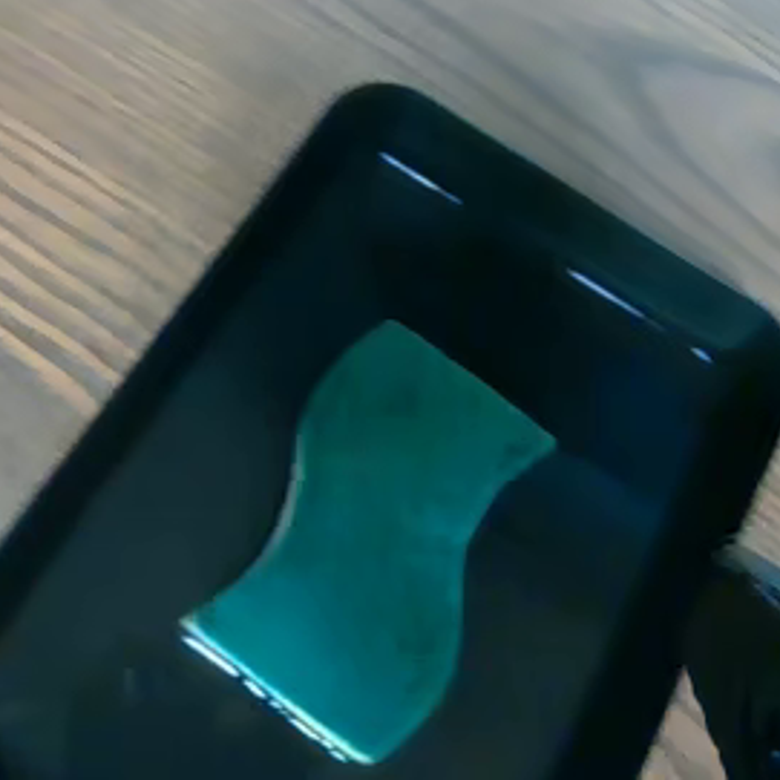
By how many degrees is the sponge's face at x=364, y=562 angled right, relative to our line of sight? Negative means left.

11

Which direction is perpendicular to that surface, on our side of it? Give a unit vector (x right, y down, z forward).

x=0.21, y=-0.23, z=-0.95

